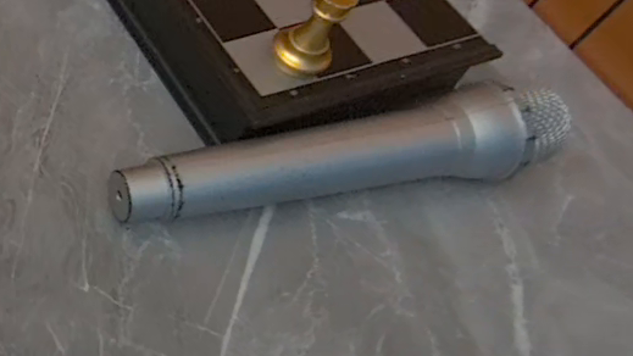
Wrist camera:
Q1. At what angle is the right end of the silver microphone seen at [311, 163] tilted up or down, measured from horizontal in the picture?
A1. 10° up.

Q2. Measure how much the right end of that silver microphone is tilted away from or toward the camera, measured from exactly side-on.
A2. 35° away.

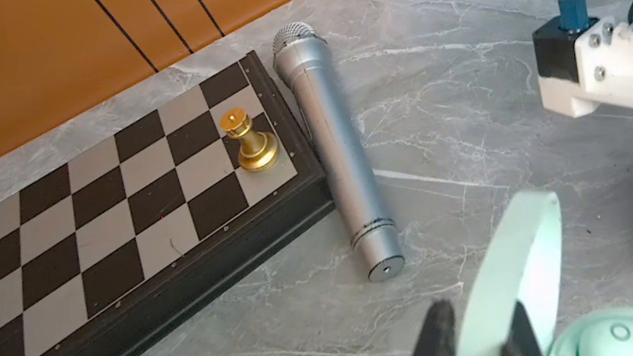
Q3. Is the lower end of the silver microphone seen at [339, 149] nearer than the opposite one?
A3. Yep.

